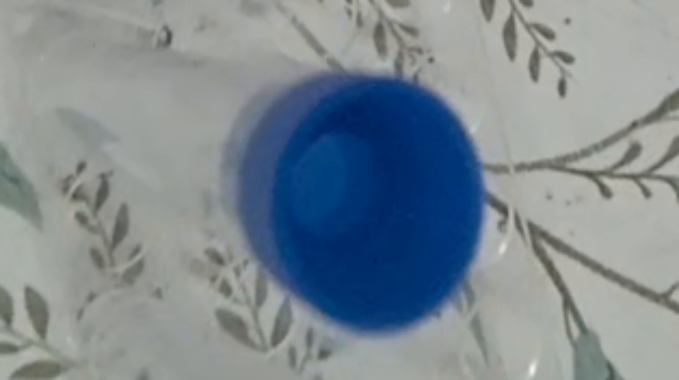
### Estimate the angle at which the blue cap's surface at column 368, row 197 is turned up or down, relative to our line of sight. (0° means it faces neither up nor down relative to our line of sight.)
down by 11°

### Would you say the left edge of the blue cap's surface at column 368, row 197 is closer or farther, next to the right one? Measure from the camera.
closer

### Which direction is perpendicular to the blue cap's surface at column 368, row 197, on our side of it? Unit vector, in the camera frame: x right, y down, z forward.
x=0.18, y=0.18, z=-0.97

